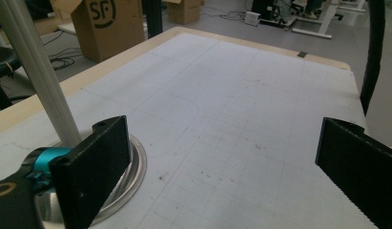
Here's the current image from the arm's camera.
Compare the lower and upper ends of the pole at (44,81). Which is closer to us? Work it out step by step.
Ends: upper (5,0); lower (74,145)
Axis, lower to upper (right, down, forward): x=0.05, y=-0.78, z=-0.62
Result: The upper end.
